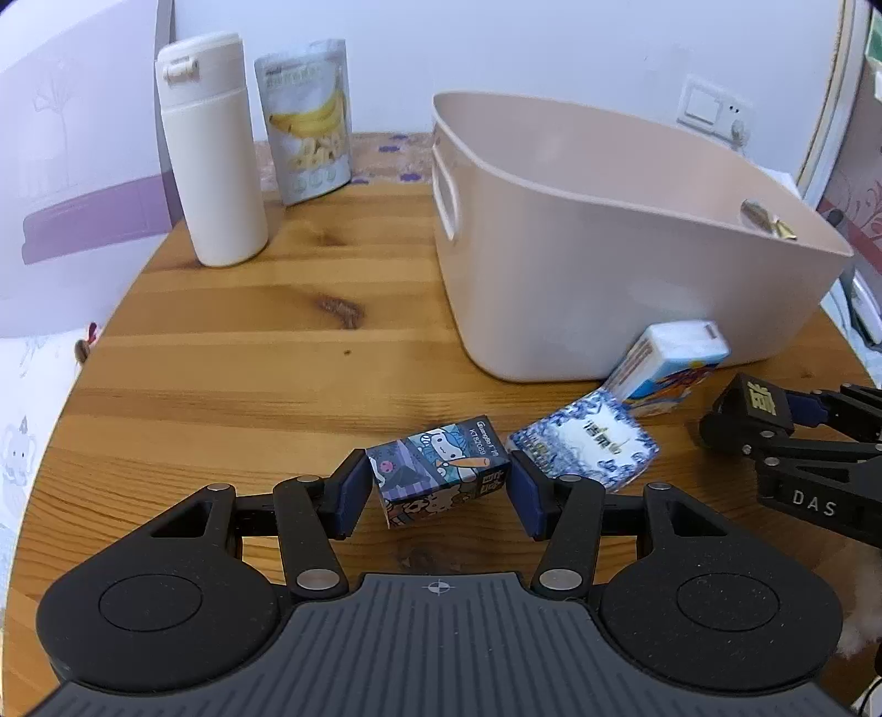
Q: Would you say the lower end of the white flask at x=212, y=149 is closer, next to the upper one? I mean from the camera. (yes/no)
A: no
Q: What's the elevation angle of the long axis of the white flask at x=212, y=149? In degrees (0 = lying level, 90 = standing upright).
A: 88 degrees
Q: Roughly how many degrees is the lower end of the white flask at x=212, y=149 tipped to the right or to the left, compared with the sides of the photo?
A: 10 degrees to the right
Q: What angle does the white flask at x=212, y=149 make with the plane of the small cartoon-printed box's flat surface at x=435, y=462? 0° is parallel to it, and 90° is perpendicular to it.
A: 88 degrees
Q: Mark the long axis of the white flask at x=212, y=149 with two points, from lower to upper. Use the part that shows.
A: x=237, y=264 and x=199, y=35
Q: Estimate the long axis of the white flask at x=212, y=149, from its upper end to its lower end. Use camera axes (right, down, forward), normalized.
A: [-0.09, 0.66, 0.75]
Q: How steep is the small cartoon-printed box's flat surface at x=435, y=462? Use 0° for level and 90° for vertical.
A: 2 degrees
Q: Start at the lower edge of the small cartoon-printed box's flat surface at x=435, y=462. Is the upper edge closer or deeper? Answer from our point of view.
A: deeper
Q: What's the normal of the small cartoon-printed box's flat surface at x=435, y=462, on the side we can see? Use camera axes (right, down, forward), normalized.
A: [0.06, -0.65, -0.75]
